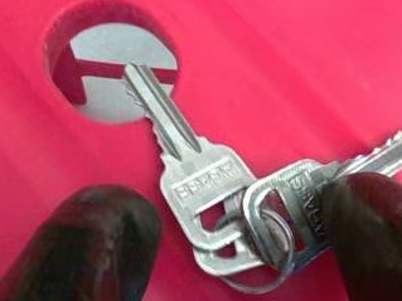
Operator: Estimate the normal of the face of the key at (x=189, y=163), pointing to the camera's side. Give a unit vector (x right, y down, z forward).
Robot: x=0.00, y=-0.42, z=-0.91
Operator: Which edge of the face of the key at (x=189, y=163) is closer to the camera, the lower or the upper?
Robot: Lower.
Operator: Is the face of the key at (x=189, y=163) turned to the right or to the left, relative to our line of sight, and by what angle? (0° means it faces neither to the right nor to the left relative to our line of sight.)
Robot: Left by 1°.
